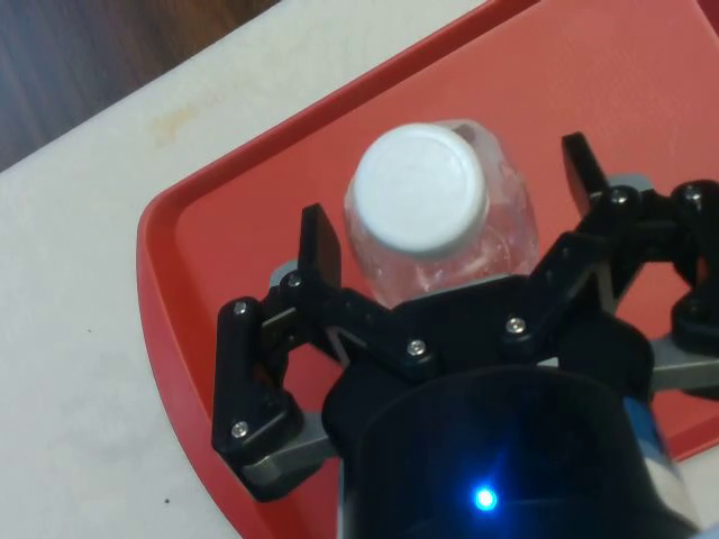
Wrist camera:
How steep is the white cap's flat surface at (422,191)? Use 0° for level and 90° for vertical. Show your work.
Normal (right, down, forward): (-0.22, -0.05, -0.97)
Up: (-0.21, -0.06, -0.98)
Result: 1 degree.
